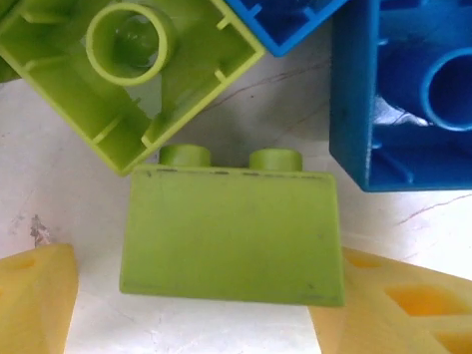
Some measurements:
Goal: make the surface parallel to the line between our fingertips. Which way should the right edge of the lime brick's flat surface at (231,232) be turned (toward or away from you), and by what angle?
turn it 2° away from me
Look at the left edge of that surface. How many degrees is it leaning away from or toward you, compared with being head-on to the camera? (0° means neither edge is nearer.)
3° toward
